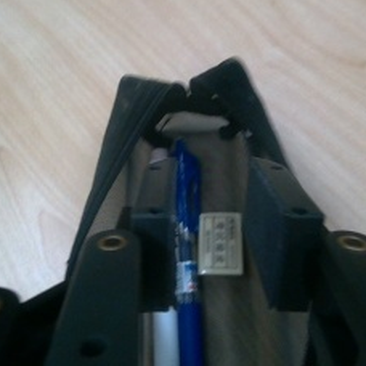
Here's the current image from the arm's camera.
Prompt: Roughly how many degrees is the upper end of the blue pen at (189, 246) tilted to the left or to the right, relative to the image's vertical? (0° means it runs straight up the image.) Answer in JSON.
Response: {"direction": "none", "degrees": 0}

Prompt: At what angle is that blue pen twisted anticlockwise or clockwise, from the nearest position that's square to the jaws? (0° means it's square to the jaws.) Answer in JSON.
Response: {"direction": "clockwise", "degrees": 1}

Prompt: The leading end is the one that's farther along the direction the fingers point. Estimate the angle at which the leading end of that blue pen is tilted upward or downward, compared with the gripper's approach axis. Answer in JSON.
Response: {"direction": "up", "degrees": 49}

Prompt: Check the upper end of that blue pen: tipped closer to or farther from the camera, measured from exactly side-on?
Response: farther

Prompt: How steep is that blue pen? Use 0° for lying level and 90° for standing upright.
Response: 0°

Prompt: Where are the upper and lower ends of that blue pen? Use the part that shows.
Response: (189, 140) and (188, 365)

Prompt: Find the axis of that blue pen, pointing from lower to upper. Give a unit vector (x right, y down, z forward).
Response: x=0.01, y=-0.93, z=0.36

